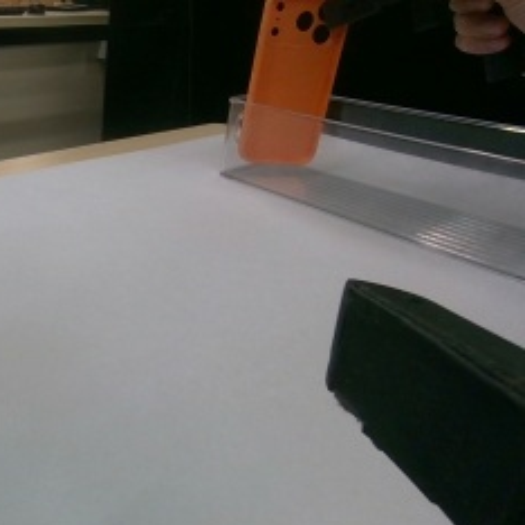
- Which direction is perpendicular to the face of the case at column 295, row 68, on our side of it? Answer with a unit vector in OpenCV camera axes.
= [0.07, 0.34, -0.94]
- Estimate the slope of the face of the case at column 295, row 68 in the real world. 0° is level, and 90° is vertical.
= 81 degrees.
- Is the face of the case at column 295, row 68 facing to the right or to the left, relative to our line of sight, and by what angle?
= To the right by 7 degrees.
